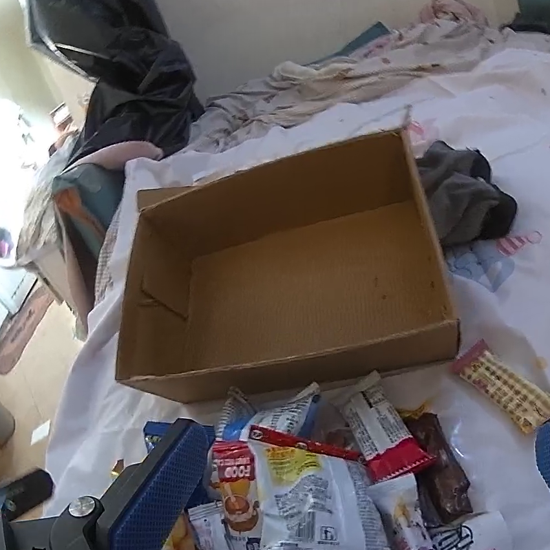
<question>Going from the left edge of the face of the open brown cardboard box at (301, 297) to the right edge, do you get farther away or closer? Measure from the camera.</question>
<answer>Closer</answer>
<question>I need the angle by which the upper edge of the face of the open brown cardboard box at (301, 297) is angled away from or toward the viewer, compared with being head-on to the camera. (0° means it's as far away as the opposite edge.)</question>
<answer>Away by 26 deg</answer>
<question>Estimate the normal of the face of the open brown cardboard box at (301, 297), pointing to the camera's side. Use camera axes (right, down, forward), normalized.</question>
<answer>(-0.41, -0.45, -0.79)</answer>
